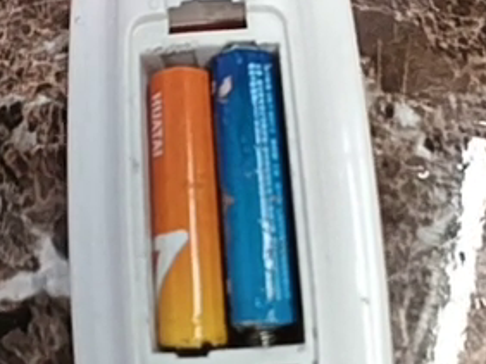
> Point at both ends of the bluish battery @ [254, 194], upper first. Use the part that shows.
[242, 46] and [265, 343]
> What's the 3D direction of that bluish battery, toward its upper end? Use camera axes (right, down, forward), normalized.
x=-0.07, y=-0.96, z=0.26
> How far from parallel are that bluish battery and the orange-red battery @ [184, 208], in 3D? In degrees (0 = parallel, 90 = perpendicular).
1 deg
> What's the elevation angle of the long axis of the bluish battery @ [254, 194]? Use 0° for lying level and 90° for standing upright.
1 deg
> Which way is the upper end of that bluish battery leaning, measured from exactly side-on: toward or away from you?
Away from me
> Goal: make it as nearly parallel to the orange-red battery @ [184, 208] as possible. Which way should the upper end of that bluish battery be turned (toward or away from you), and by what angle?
Turn it 1 deg away from me
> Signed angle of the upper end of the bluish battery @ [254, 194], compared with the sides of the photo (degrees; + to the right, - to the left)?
-4
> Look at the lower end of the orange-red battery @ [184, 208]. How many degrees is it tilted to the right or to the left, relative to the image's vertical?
3 deg to the right
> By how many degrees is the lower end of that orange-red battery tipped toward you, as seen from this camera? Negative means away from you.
15
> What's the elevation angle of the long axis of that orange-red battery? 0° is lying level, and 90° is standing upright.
0 deg
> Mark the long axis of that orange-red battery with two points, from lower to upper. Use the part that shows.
[194, 349] and [177, 67]
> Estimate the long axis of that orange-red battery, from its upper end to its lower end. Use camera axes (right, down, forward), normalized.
x=0.08, y=0.96, z=-0.27
